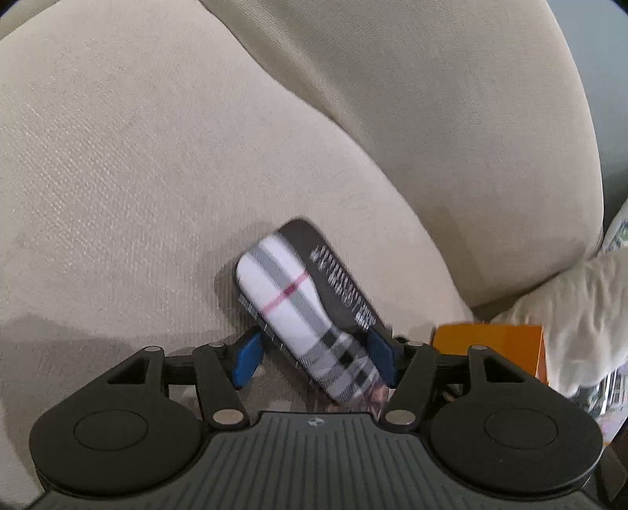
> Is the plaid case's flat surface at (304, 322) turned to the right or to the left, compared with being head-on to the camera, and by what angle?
To the right by 24°
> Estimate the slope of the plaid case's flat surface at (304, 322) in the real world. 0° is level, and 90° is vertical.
16°
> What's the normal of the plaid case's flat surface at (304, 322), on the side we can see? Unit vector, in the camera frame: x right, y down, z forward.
(0.43, -0.16, -0.89)
